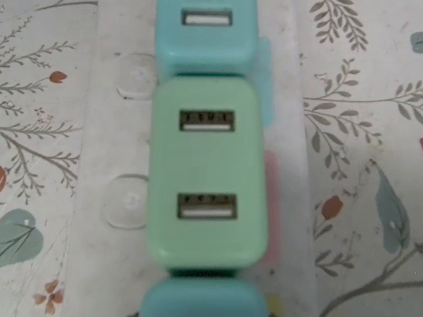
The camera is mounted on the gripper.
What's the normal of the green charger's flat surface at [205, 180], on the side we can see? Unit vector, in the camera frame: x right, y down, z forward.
(0.03, -0.24, -0.97)
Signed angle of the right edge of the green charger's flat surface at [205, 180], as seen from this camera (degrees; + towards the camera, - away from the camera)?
-1
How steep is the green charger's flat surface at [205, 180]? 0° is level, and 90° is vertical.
1 deg
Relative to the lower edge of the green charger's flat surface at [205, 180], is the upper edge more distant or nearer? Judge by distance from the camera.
more distant
